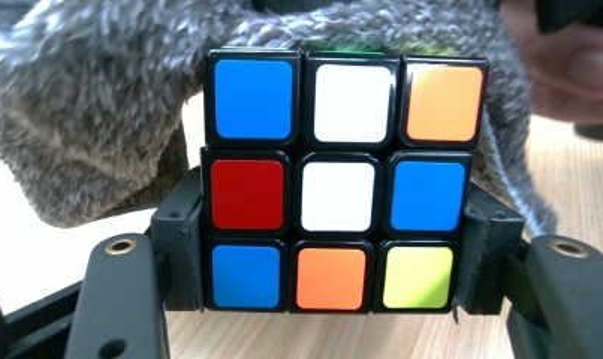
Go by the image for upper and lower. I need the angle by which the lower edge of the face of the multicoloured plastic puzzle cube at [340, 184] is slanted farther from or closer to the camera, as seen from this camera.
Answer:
farther by 14°
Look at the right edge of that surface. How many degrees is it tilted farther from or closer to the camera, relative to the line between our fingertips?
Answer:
closer by 1°
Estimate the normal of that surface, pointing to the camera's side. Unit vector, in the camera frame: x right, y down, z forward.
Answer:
(0.04, 0.22, -0.98)
